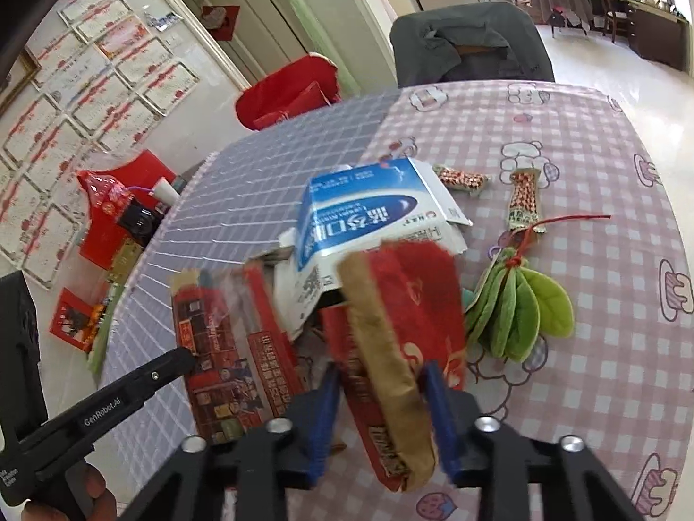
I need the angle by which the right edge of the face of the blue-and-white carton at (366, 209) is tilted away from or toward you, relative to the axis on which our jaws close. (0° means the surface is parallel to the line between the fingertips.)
8° toward me
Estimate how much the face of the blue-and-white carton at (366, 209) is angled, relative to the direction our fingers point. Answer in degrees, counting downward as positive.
-40
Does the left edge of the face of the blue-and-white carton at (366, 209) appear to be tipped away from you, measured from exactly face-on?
yes
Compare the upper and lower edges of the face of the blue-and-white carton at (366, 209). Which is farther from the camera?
the upper edge
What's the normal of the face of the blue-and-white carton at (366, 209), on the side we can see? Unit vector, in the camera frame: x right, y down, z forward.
x=-0.23, y=-0.54, z=-0.81
